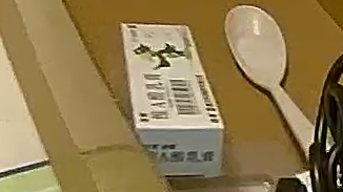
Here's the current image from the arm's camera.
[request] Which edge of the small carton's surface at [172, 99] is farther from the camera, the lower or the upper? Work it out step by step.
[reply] Normal (right, down, forward): [0.06, -0.90, -0.43]
Result: upper
